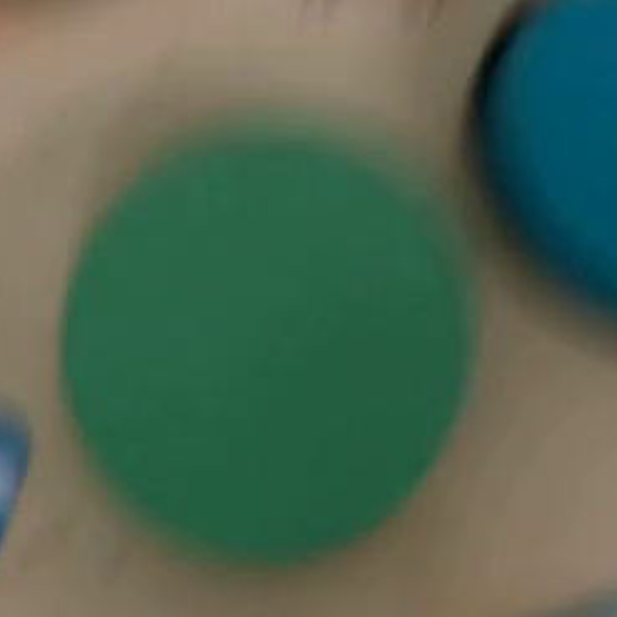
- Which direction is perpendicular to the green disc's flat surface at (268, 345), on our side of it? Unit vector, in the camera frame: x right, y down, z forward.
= (0.10, 0.05, -0.99)
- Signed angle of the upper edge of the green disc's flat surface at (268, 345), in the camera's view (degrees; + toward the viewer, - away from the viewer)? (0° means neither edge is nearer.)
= 4
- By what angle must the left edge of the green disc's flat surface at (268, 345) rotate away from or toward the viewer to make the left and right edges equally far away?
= Turn it away from the viewer by 4°.
